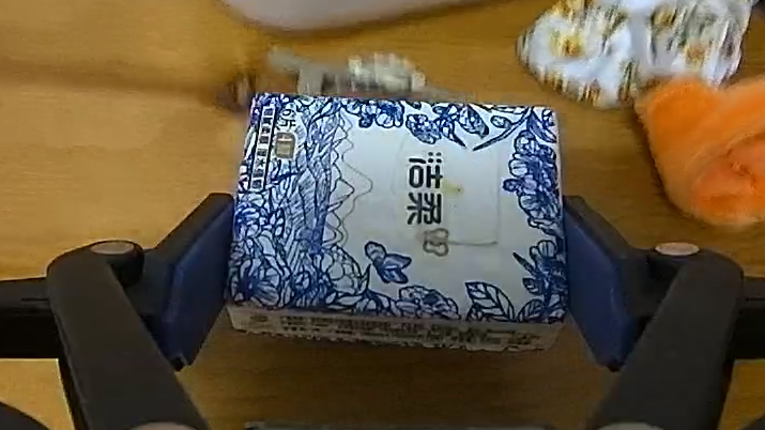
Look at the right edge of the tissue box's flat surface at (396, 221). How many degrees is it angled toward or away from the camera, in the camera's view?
away by 1 deg
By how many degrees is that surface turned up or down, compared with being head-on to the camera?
up by 21 deg
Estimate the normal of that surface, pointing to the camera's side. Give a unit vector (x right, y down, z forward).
x=0.00, y=-0.37, z=-0.93
